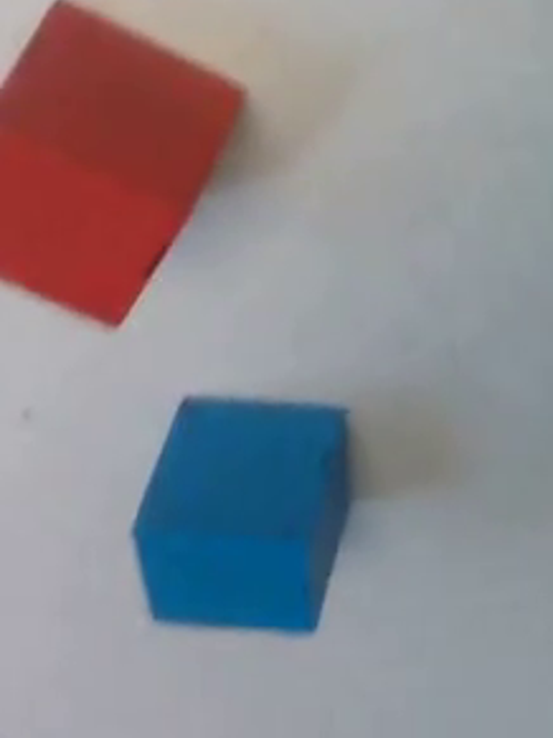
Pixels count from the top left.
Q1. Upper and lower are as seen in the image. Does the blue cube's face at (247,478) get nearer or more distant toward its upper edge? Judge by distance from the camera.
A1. More distant

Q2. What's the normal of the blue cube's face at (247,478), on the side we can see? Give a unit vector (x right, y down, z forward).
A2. x=-0.08, y=-0.66, z=-0.75

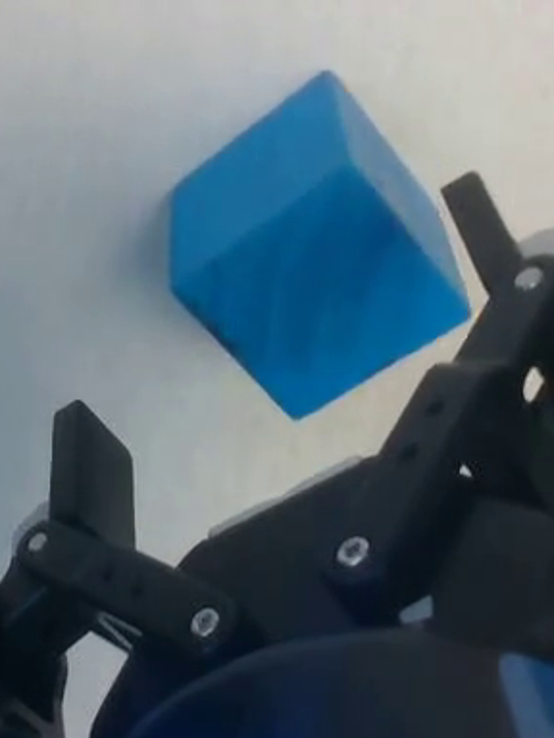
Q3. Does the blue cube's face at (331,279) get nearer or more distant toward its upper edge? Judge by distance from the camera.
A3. Nearer

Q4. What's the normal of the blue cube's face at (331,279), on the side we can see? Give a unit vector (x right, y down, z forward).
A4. x=0.04, y=0.57, z=-0.82

